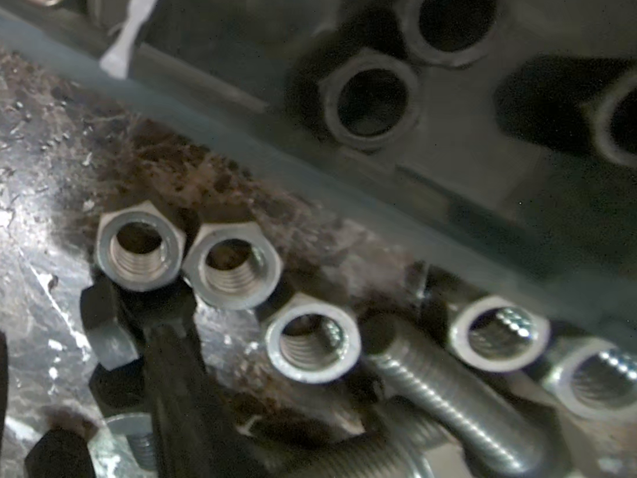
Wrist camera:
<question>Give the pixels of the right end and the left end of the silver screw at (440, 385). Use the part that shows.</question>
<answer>(541, 469) and (364, 321)</answer>
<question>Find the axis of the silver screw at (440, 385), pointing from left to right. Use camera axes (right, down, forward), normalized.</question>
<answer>[0.71, 0.59, 0.39]</answer>
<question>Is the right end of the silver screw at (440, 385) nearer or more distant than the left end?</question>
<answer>more distant</answer>
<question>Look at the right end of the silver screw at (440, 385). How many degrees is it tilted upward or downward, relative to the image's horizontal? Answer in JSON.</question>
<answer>{"direction": "down", "degrees": 40}</answer>
